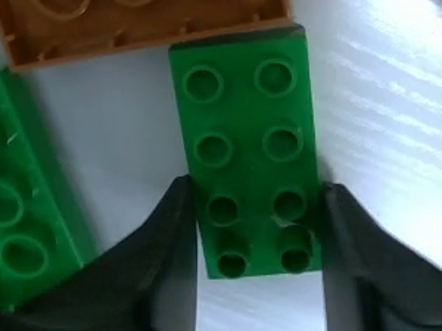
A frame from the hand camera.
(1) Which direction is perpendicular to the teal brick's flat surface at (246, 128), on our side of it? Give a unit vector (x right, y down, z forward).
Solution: x=-0.09, y=0.43, z=-0.90
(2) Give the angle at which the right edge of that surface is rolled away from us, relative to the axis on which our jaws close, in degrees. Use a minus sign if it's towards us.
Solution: -1
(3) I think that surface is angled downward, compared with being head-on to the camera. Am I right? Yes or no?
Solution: Yes
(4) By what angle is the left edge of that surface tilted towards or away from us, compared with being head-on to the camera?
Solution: Away from us by 3°
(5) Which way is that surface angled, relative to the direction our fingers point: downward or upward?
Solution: Upward
